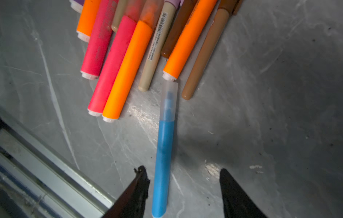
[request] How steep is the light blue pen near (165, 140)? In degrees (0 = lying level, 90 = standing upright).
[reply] 0 degrees
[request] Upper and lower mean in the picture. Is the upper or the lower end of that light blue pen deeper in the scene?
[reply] lower
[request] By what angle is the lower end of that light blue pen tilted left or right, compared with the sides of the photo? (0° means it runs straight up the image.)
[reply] 5 degrees left
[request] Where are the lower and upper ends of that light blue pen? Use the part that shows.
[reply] (158, 217) and (171, 81)
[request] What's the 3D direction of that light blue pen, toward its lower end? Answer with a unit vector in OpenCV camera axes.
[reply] (-0.10, 0.99, 0.12)
